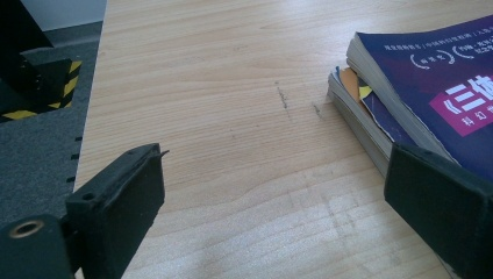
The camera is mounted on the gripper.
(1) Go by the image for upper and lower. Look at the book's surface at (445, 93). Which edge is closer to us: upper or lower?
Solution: Lower
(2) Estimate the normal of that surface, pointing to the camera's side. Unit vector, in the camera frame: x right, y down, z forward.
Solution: (0.04, -0.57, -0.82)
